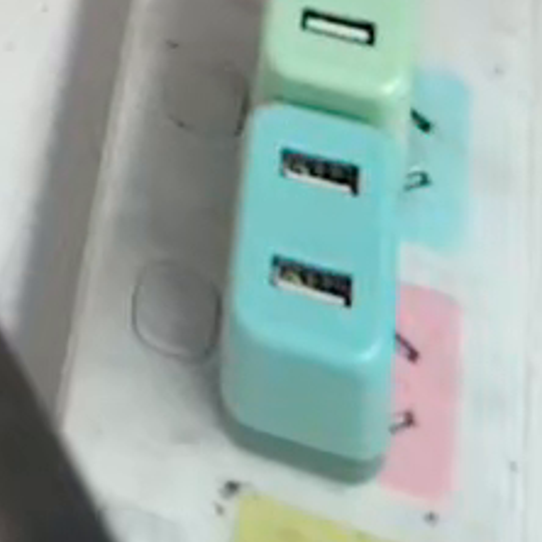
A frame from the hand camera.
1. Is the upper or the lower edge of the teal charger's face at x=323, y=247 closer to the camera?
the lower edge
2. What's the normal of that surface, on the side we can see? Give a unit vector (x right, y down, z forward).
x=0.08, y=-0.42, z=-0.91
